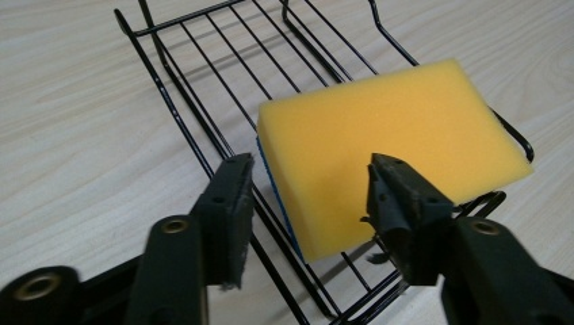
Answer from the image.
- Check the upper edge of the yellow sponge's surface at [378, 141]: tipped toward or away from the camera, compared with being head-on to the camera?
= away
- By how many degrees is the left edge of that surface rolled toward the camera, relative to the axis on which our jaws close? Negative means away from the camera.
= 7
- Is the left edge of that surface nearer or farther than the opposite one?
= nearer
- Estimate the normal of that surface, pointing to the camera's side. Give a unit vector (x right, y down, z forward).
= (0.12, -0.34, -0.93)
